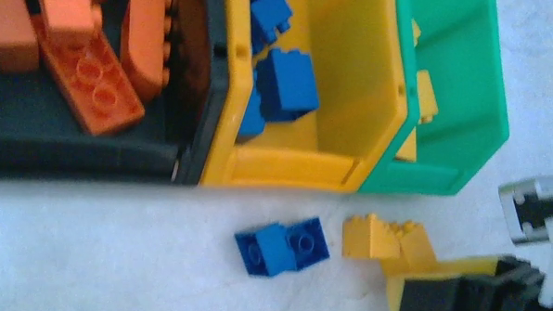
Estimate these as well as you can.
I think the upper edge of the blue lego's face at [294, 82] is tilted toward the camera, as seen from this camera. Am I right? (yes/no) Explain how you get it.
Normal (right, down, forward): [0.53, -0.23, -0.82]
Result: no
